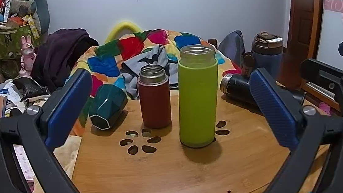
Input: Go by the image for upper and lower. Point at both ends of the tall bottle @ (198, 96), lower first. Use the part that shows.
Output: (197, 148) and (198, 44)
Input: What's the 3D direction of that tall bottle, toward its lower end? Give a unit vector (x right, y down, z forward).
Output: x=0.04, y=0.87, z=0.49
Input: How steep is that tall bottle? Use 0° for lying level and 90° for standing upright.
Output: 88°
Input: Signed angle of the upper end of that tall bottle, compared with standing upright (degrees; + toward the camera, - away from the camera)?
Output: -2
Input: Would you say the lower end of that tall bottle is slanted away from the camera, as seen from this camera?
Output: yes
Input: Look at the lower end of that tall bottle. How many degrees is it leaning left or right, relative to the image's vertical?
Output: 1° left
